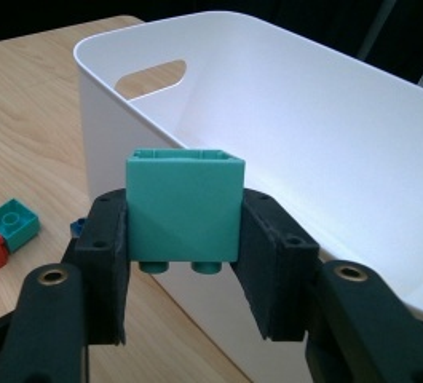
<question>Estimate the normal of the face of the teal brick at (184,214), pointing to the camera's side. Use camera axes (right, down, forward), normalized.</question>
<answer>(0.14, 0.18, -0.97)</answer>
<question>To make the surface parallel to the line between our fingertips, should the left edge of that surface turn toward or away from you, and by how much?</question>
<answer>turn it 2 deg toward me</answer>
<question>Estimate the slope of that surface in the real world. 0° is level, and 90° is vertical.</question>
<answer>55 deg</answer>
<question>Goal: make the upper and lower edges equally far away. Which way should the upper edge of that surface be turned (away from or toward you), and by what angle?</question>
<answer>turn it 14 deg away from me</answer>
